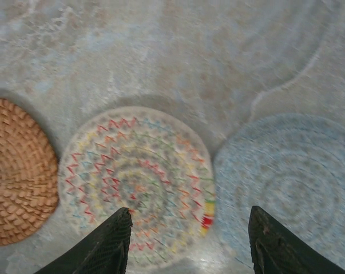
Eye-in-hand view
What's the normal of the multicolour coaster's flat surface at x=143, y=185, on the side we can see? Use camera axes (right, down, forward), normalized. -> (-0.15, 0.10, -0.98)
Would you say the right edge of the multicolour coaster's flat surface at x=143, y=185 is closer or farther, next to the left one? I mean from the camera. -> Closer
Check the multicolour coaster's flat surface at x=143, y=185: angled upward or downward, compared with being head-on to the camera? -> Down
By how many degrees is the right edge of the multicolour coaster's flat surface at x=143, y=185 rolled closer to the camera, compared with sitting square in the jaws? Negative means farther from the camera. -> 4
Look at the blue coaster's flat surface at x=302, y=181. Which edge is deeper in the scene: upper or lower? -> Lower
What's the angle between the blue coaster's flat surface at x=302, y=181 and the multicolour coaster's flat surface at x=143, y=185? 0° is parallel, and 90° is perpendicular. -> 1°
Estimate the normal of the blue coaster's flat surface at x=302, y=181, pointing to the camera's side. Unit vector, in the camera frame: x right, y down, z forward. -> (-0.17, 0.09, -0.98)
